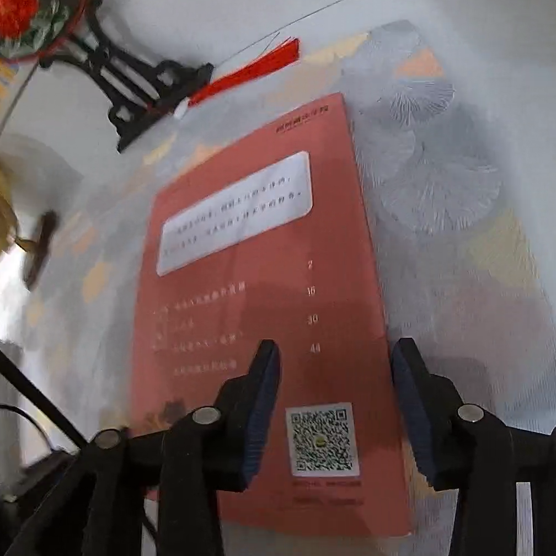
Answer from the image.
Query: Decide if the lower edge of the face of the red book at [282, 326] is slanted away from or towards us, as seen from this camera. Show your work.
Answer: Normal (right, down, forward): (-0.56, -0.32, -0.76)
Result: Towards us
